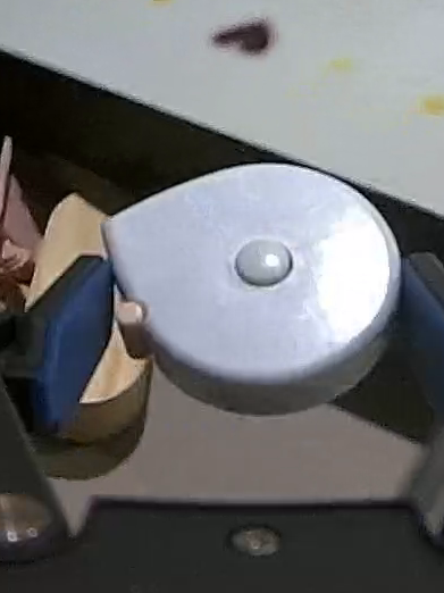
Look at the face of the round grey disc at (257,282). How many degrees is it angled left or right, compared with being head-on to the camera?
10 degrees left
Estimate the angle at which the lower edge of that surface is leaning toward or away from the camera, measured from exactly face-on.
37 degrees toward
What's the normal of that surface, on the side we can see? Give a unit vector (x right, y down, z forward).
(-0.16, -0.58, -0.80)
